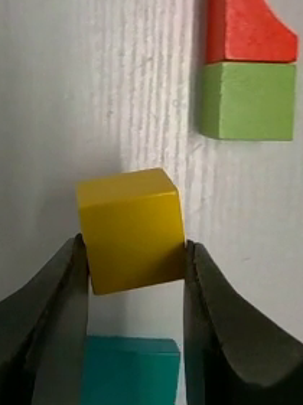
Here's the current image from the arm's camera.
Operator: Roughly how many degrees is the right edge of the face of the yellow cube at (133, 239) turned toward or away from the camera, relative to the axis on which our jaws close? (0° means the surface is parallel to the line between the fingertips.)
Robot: Away from the camera by 9 deg
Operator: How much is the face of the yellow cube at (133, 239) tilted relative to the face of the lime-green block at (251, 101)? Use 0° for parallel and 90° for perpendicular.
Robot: 6 deg
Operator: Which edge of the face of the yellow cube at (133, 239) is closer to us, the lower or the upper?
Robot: The upper edge
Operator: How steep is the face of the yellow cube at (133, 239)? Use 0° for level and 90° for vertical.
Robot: 5 deg
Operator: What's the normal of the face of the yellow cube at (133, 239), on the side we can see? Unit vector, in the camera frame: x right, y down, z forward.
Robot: (0.13, 0.26, -0.96)
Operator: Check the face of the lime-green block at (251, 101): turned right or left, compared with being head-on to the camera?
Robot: Right
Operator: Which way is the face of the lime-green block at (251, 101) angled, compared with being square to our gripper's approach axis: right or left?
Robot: Right
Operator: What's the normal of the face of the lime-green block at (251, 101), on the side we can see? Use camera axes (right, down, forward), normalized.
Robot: (0.14, 0.17, -0.98)
